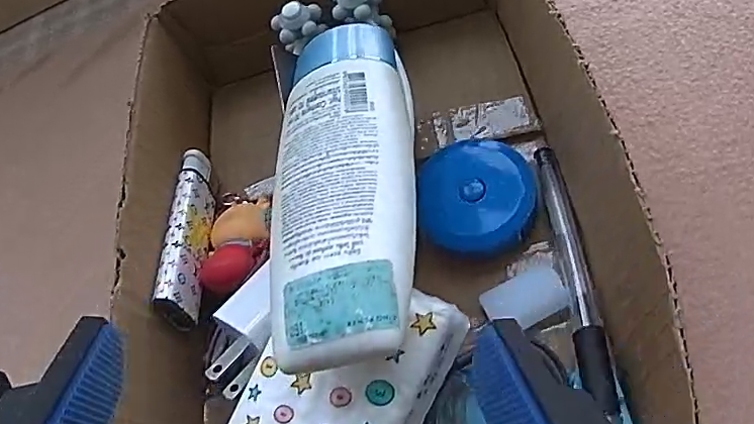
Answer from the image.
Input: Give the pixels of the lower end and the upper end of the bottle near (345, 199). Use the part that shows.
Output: (337, 375) and (351, 22)
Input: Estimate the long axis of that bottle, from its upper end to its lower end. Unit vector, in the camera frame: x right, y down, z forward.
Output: [0.00, 0.78, -0.63]
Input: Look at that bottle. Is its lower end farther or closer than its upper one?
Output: Closer.
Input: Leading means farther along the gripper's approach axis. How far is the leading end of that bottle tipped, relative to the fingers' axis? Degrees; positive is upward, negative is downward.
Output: 32
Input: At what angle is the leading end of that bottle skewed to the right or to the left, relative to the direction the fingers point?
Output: Right by 6°.
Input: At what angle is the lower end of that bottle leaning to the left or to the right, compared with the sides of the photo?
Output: Left by 2°.
